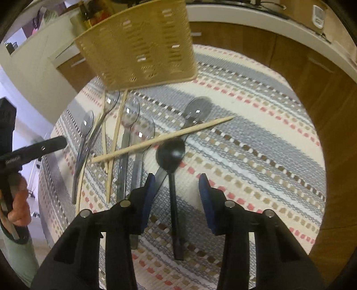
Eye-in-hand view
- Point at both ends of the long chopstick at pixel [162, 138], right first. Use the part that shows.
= [233, 117] and [91, 162]
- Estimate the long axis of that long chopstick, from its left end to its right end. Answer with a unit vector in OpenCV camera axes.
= [0.95, -0.30, -0.03]
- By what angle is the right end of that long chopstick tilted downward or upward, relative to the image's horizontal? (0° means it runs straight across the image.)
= 18 degrees upward
